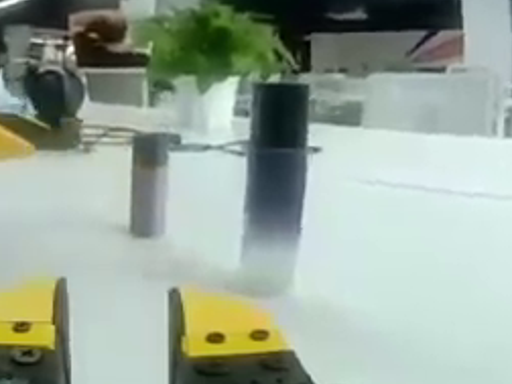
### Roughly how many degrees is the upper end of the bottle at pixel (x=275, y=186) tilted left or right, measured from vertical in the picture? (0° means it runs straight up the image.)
Right by 6 deg.

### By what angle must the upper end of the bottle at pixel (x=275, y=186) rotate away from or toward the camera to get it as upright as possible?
Turn it toward the camera by 1 deg.

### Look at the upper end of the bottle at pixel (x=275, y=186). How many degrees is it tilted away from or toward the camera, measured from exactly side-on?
Toward by 14 deg.

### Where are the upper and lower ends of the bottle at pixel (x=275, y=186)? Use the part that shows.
(x=282, y=81) and (x=261, y=290)

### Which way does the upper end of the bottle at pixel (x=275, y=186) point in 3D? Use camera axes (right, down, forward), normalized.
x=0.08, y=-0.97, z=-0.25

